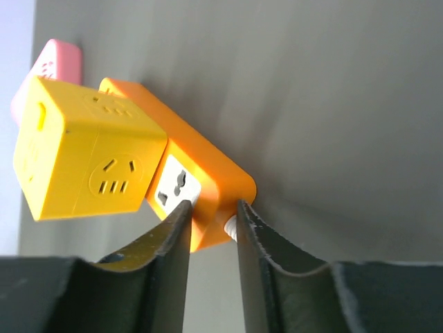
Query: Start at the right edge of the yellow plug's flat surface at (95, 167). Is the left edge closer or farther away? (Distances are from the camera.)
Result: closer
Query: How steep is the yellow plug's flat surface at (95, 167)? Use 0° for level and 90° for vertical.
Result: 89 deg
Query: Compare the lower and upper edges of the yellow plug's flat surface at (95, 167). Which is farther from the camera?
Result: lower
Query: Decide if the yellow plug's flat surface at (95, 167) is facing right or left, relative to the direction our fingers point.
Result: right
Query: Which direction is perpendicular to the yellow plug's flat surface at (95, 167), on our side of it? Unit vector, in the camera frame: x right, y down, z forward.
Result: [0.62, 0.52, -0.59]
